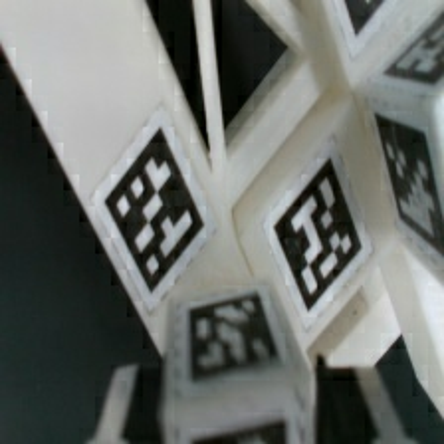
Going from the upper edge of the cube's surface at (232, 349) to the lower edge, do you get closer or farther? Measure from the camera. closer
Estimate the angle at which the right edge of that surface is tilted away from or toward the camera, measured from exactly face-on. toward the camera by 7 deg
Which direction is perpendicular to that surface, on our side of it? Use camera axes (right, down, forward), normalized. x=-0.08, y=-0.94, z=-0.34
